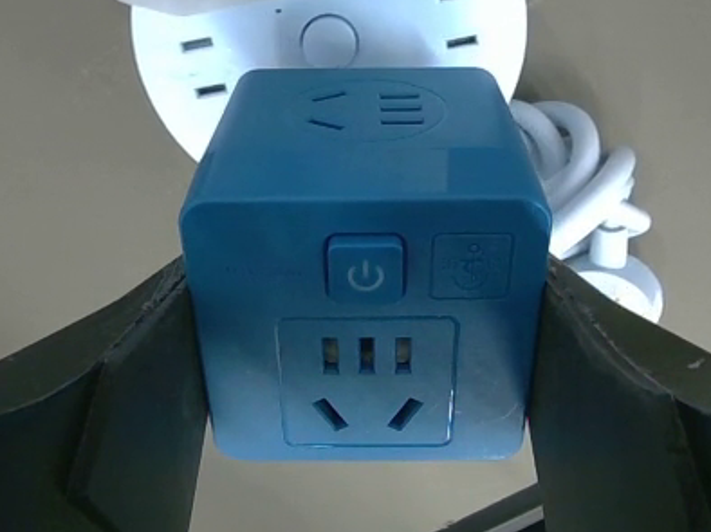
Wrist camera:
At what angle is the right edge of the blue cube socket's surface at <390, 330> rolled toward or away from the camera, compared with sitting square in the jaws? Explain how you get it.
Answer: Normal (right, down, forward): x=-0.02, y=0.53, z=-0.85
Line between the fingertips: x=1.00, y=0.00, z=-0.03
Result: 0 deg.
